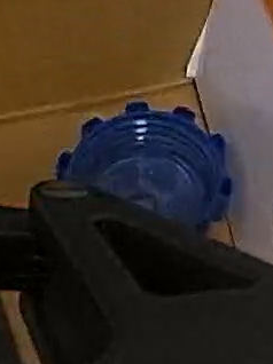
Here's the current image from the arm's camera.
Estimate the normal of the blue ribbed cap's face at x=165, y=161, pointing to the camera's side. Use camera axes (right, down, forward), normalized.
[0.05, -0.48, -0.88]
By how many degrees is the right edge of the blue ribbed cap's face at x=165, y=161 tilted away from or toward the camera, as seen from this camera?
Away from the camera by 5 degrees.
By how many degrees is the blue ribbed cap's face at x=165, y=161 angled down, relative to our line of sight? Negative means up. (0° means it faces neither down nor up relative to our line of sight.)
-30
